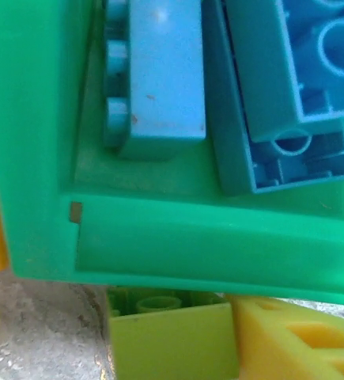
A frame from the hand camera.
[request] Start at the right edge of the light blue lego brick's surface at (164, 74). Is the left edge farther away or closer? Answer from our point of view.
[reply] closer
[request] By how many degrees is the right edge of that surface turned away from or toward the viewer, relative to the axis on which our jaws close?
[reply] away from the viewer by 5 degrees
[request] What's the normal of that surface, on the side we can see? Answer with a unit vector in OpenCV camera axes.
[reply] (0.29, -0.06, -0.96)
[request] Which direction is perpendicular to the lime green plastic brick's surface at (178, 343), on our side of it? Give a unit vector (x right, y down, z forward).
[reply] (0.25, -0.03, -0.97)
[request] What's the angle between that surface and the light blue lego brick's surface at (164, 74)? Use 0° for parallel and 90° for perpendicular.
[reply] 3 degrees
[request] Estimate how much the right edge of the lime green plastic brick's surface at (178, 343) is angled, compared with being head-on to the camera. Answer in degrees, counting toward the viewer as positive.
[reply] -16
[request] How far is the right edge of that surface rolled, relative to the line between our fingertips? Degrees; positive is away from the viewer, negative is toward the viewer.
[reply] 3
